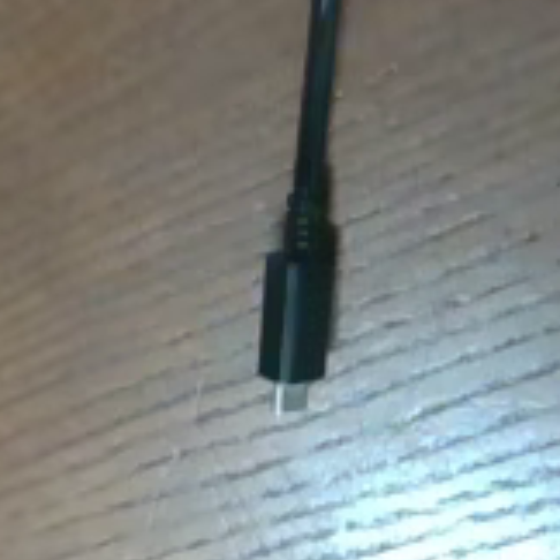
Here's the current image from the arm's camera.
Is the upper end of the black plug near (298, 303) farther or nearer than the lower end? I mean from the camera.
nearer
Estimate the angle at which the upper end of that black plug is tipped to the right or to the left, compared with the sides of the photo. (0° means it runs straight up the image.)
right by 5 deg
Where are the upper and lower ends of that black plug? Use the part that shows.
(309, 192) and (288, 413)
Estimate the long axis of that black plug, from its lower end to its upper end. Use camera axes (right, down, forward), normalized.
[0.08, -0.97, -0.22]
